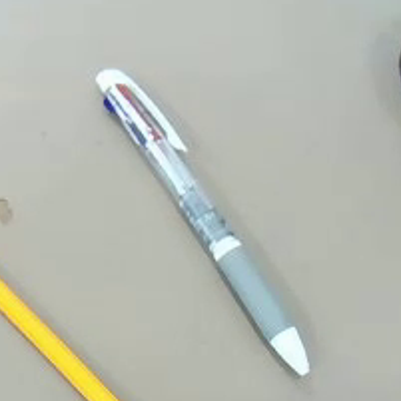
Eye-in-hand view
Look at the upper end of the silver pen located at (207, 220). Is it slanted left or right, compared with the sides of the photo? Left
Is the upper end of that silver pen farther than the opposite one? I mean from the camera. Yes
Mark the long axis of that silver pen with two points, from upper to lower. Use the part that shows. (104, 69) and (301, 377)
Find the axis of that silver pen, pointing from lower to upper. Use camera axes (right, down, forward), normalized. [-0.49, -0.78, 0.39]
